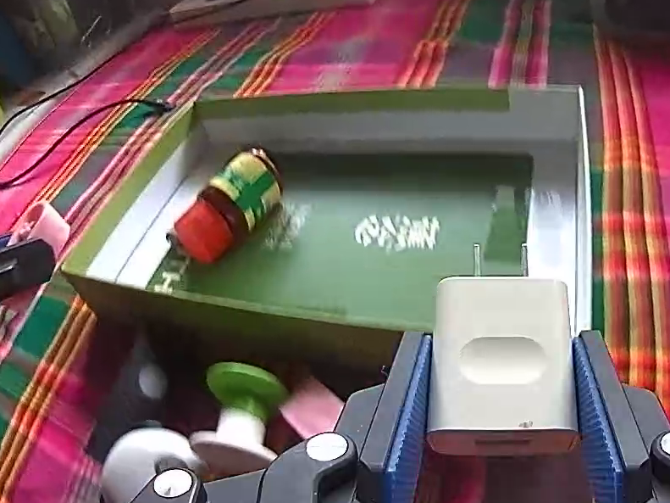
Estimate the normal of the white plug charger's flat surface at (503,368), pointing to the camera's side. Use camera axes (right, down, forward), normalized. (-0.26, -0.58, -0.77)
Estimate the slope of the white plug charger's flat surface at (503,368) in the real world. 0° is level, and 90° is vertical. 7 deg
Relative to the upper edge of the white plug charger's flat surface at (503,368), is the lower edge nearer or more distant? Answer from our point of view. nearer
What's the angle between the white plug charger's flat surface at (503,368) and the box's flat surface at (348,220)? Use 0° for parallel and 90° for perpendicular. 6 deg
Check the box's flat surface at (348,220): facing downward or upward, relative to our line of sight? up
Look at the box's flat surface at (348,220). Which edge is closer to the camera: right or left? right
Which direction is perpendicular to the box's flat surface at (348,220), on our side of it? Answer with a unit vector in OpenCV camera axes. (-0.27, -0.65, -0.71)
